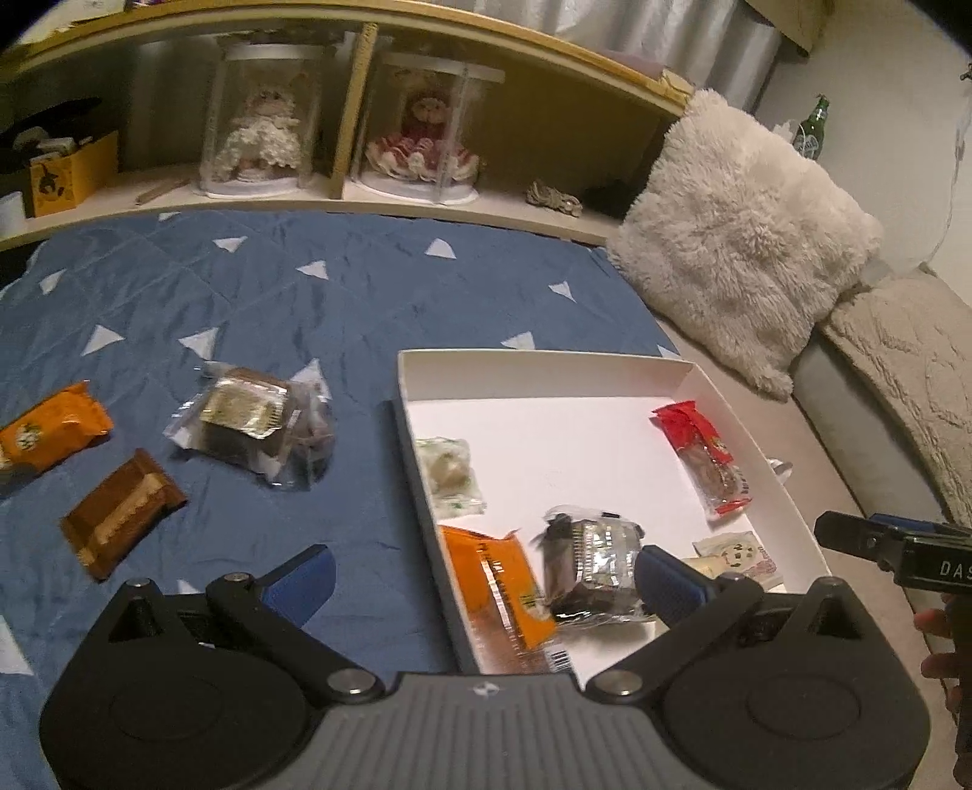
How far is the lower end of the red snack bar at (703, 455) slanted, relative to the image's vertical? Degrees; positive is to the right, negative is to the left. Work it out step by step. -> Ends: lower (736, 512); upper (669, 400)
Result: 31
